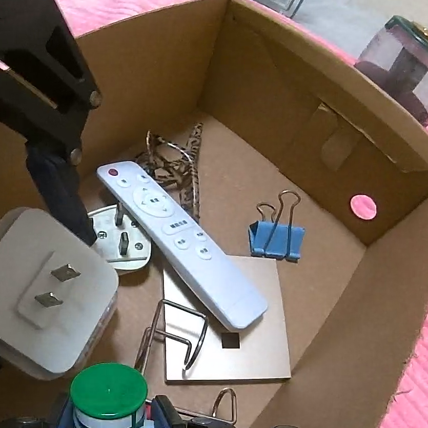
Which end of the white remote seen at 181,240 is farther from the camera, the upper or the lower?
The upper end
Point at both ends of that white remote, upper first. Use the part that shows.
106,160 and 251,323
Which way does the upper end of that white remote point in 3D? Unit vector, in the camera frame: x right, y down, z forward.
(-0.66, -0.70, 0.27)
